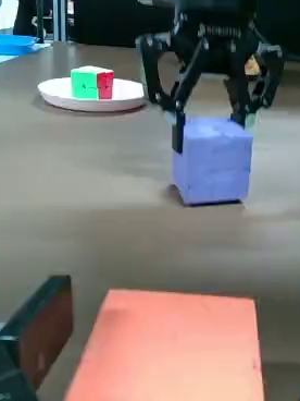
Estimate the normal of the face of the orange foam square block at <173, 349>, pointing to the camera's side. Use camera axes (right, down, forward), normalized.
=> x=0.01, y=-0.91, z=-0.42
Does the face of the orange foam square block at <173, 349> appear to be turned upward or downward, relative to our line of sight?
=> upward
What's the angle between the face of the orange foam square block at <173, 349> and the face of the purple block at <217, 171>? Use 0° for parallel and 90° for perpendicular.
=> 87°
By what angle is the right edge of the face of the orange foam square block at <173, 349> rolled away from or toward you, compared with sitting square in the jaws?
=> 5° away from me
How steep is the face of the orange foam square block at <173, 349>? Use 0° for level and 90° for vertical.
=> 2°
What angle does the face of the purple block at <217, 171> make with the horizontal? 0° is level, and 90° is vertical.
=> 89°
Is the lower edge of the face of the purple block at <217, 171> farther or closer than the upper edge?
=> farther
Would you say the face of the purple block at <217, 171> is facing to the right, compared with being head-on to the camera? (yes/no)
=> yes
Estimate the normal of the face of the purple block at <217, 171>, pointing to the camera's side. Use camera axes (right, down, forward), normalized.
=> x=0.17, y=0.46, z=-0.87
